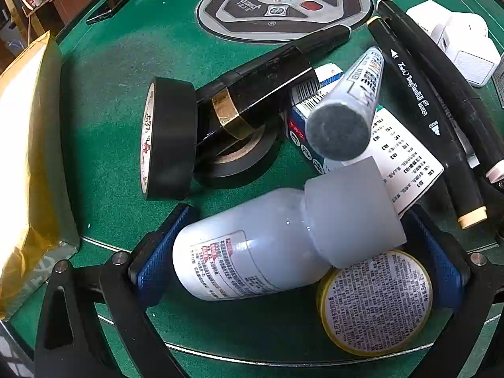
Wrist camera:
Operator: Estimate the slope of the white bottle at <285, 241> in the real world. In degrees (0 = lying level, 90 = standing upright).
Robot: 17 deg
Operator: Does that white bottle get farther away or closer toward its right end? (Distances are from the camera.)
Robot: closer
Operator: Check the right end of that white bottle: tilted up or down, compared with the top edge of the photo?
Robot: up
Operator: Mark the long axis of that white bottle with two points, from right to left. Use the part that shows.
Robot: <391, 196> and <175, 272>
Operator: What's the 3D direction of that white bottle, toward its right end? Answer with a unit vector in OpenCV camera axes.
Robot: [0.86, -0.37, -0.35]
